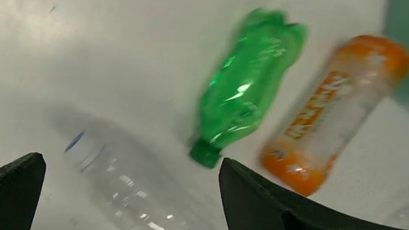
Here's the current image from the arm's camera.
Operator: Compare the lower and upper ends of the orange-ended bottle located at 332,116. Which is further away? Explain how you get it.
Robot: Ends: upper 389,40; lower 282,182
Axis, lower to upper (right, down, forward): (0.59, -0.81, 0.09)
Result: The upper end.
